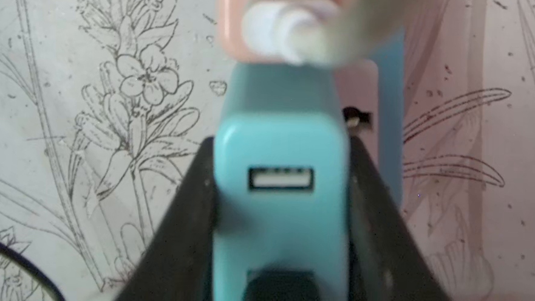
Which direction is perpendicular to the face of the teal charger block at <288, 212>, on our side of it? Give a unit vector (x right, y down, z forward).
(-0.04, 0.45, -0.89)

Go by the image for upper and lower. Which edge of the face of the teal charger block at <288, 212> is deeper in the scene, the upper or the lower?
Lower

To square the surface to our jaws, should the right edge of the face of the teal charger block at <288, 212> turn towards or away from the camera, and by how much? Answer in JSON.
{"turn": "none", "degrees": 0}

